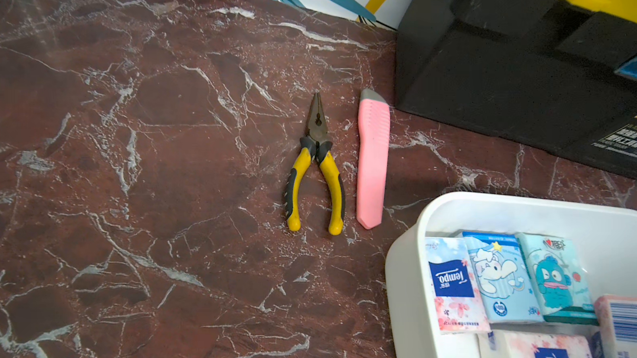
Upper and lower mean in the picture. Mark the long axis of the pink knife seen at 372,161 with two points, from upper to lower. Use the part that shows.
375,87 and 369,228
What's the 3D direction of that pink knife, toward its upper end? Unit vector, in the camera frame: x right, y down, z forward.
(0.08, -0.85, 0.52)
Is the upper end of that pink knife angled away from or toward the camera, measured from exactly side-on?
Away
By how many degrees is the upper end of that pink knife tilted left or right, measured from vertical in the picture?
Right by 3°
